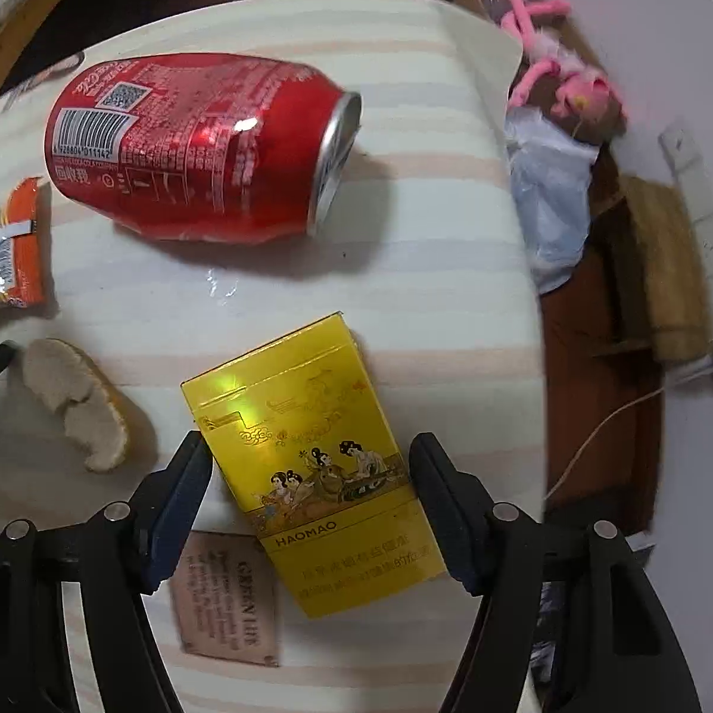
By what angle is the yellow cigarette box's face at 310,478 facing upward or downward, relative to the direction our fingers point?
upward by 16°
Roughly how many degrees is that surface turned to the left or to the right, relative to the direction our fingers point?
to the left by 1°
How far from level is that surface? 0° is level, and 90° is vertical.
7°
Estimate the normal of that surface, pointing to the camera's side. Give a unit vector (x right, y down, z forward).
[0.11, 0.02, -0.99]
